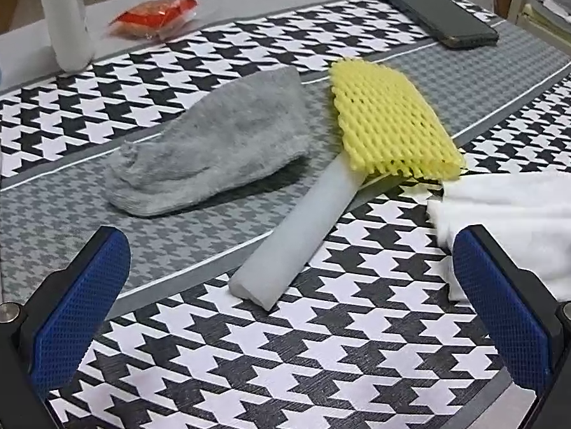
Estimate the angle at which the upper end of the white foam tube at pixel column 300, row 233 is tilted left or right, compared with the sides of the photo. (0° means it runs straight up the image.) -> 39 deg right
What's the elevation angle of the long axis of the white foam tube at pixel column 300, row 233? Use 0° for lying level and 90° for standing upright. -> 1 deg
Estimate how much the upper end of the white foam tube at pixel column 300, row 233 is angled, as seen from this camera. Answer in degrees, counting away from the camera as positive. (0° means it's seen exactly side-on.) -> 30
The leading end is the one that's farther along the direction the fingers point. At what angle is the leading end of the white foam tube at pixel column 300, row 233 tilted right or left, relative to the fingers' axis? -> 37 deg right
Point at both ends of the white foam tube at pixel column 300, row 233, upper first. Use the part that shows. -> column 356, row 162 and column 243, row 302
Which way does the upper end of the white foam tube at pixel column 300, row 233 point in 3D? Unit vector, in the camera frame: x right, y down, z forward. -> x=0.57, y=-0.66, z=0.49
